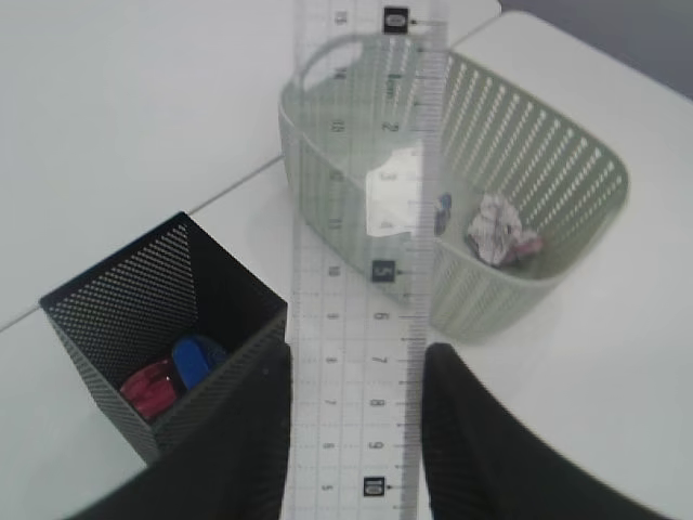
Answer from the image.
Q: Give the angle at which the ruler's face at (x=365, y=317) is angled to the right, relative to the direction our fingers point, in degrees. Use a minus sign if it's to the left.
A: 2
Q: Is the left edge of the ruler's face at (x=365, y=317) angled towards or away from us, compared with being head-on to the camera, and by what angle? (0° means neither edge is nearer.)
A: towards by 4°
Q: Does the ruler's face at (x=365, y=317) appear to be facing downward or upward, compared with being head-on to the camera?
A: down
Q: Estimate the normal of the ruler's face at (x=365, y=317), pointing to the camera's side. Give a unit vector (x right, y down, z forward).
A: [0.03, 0.20, -0.98]
